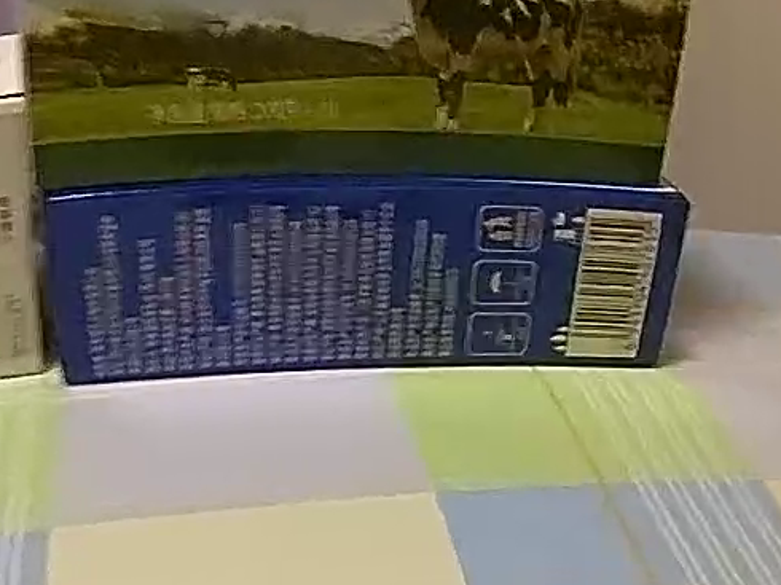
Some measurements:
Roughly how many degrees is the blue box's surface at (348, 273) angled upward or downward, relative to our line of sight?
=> downward by 22 degrees
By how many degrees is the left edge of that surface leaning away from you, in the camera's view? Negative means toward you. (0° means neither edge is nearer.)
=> -11
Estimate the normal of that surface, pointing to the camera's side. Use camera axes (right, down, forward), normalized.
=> x=0.21, y=0.38, z=-0.90
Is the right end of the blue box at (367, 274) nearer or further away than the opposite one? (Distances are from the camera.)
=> further away
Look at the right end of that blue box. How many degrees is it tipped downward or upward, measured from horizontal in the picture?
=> upward by 1 degree
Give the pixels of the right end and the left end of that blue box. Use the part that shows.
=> (687, 284) and (46, 290)
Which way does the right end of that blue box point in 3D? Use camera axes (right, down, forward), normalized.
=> x=0.97, y=-0.01, z=0.22
